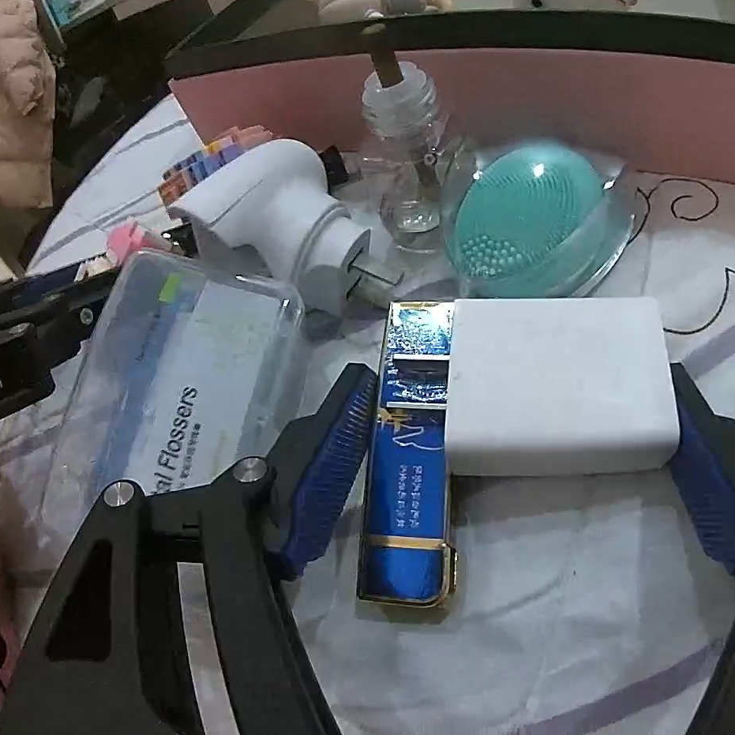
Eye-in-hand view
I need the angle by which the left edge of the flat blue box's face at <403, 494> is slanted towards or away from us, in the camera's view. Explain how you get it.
Normal (right, down, forward): (-0.28, -0.38, -0.88)
Result: Away by 13 degrees

